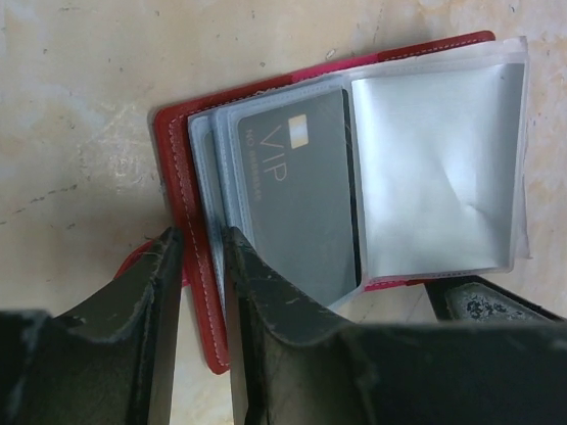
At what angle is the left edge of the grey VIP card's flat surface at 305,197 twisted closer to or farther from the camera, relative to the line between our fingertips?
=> Closer by 31°.
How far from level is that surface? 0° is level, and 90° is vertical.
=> 0°.
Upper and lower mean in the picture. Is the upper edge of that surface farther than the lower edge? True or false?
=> False.
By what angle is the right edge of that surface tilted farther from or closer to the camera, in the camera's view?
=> Farther by 45°.
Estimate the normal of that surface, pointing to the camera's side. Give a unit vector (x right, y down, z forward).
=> (0.66, 0.22, -0.72)
